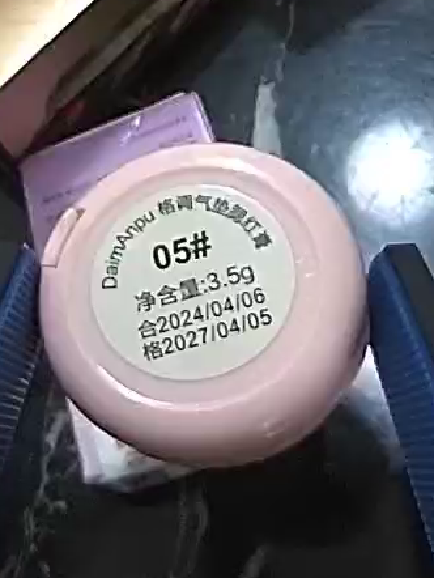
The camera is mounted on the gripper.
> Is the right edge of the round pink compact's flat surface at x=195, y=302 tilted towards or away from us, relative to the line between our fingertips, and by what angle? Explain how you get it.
Normal (right, down, forward): (-0.17, -0.27, -0.95)
Line between the fingertips: (1.00, 0.00, 0.02)
Result: 10 deg towards
